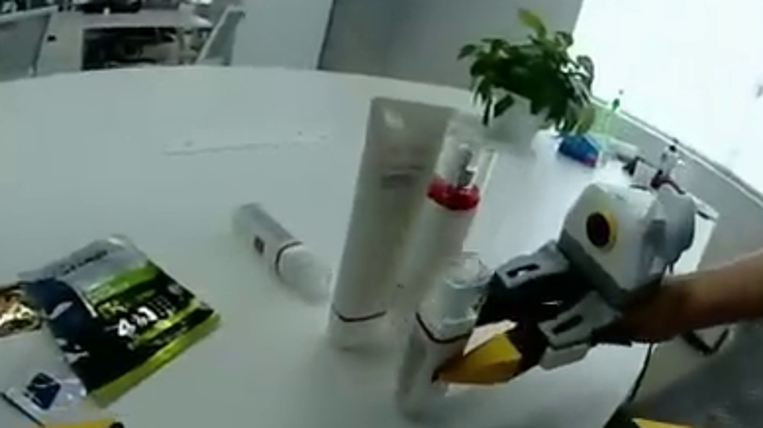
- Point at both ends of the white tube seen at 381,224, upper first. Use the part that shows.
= 415,99 and 346,348
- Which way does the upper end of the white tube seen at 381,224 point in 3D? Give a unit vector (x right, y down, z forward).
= [0.24, -0.87, -0.44]
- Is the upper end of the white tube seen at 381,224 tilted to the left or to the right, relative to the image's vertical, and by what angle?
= Right by 15°
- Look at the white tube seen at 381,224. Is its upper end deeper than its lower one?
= Nope
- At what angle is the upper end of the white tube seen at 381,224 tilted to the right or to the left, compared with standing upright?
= Left by 1°
